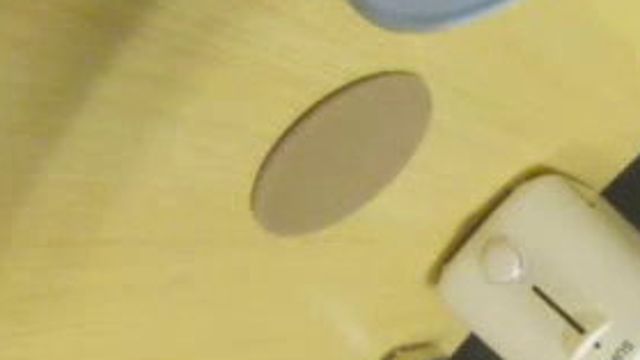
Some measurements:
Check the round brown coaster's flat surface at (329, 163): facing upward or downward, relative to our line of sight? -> Down.
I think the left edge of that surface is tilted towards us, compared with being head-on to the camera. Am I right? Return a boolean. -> True
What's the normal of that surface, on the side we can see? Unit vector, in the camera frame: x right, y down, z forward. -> x=0.47, y=0.66, z=-0.59
